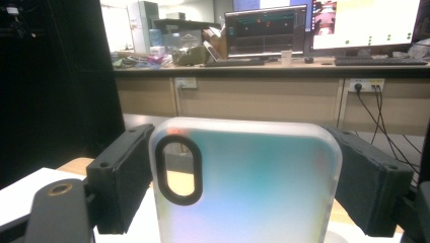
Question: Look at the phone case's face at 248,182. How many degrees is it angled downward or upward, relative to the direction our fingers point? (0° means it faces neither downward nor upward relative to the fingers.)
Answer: 0°.

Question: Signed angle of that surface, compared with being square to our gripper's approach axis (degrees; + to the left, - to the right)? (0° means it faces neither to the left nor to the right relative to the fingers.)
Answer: 2

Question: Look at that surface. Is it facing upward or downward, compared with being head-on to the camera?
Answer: Downward.

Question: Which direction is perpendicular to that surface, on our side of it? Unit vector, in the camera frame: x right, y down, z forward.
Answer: (-0.03, 0.30, -0.95)

